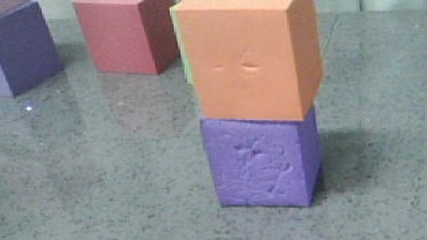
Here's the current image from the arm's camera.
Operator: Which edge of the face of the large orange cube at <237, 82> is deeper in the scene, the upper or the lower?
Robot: lower
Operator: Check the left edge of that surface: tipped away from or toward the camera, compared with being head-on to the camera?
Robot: away
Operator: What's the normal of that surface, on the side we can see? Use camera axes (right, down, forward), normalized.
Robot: x=-0.29, y=0.49, z=-0.83
